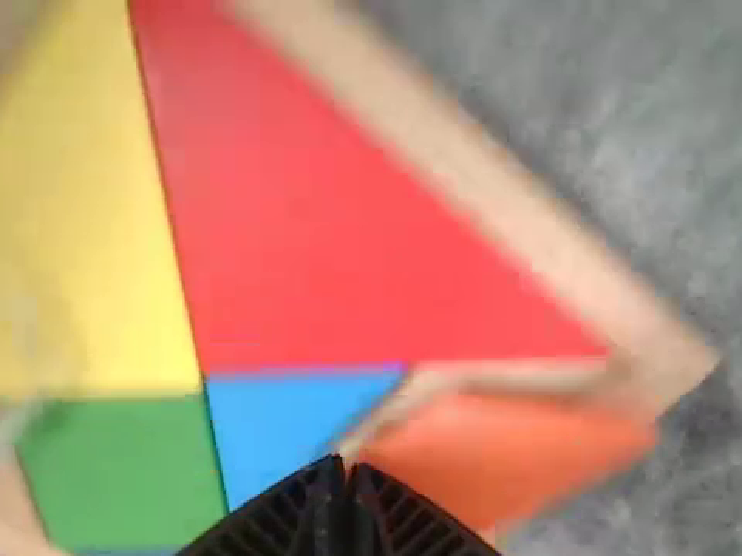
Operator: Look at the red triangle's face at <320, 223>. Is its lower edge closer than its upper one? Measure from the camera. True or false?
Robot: false
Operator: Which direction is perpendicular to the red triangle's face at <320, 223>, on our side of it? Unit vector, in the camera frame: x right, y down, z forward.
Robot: (-0.06, 0.31, -0.95)
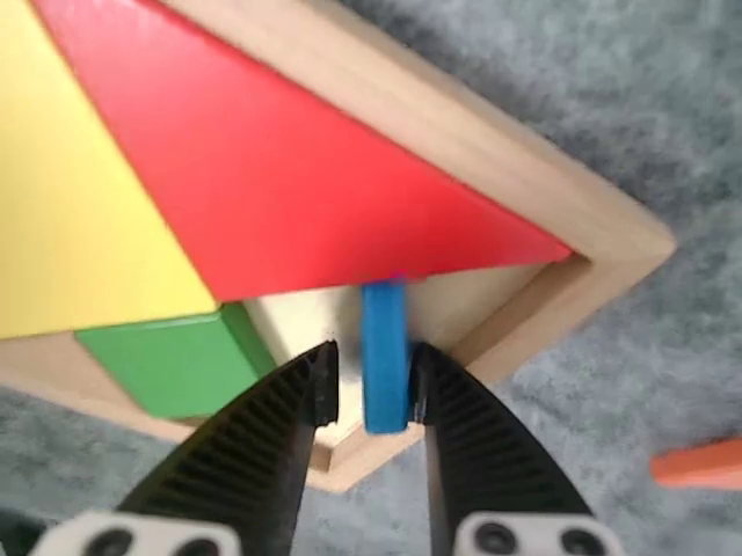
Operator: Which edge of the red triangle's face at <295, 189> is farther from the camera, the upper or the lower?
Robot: the lower edge
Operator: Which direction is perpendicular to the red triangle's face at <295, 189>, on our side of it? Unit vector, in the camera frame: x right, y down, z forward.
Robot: (-0.06, 0.66, -0.75)
